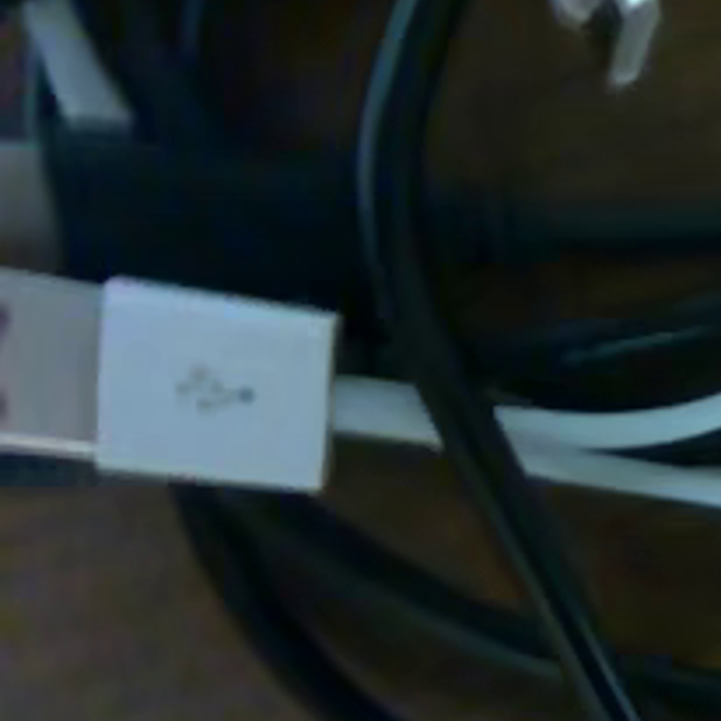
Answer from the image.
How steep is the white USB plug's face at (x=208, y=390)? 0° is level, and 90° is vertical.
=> 10°
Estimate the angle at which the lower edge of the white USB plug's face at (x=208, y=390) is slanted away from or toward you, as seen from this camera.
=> away from me by 8°
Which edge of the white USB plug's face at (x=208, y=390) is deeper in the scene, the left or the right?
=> the left edge
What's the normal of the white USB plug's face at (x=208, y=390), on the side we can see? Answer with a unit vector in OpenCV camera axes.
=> (-0.15, 0.10, -0.98)
